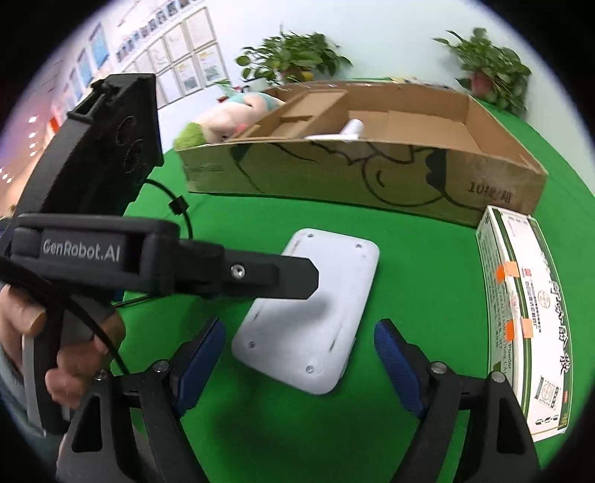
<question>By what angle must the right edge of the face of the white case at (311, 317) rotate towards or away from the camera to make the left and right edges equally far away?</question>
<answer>Turn it away from the camera by 6 degrees.</answer>
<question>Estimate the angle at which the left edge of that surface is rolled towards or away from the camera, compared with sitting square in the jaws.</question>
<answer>Away by 9 degrees.</answer>
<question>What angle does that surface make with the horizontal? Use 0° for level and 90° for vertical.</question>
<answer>3 degrees.</answer>
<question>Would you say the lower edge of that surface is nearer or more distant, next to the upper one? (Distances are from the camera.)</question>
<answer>Nearer.</answer>
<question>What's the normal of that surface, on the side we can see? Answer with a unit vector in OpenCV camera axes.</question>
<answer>[-0.16, -0.64, -0.75]</answer>
